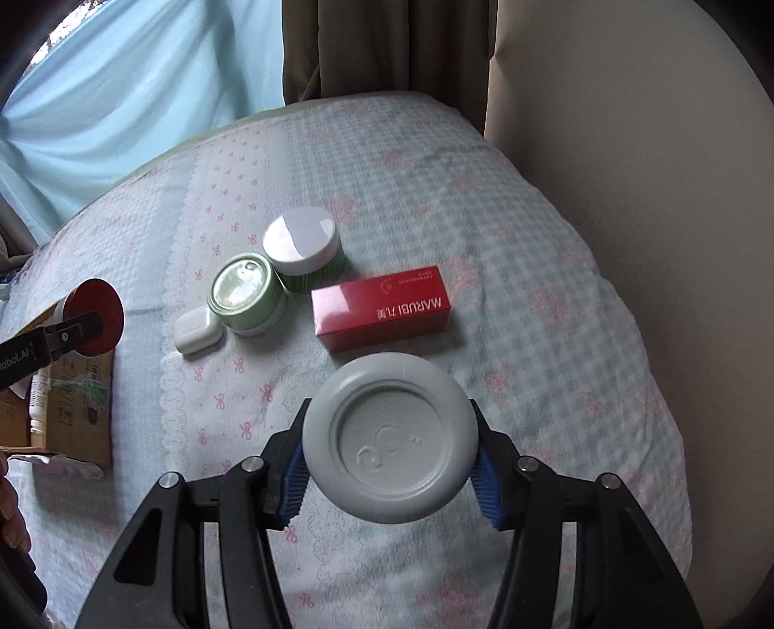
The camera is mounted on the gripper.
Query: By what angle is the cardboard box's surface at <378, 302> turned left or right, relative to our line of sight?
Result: 5 degrees left
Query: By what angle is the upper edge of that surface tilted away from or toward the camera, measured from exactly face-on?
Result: 27 degrees away
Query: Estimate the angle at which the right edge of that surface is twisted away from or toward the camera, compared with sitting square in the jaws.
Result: 3 degrees toward
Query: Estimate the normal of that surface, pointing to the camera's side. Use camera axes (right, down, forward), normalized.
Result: [-0.05, -0.41, -0.91]
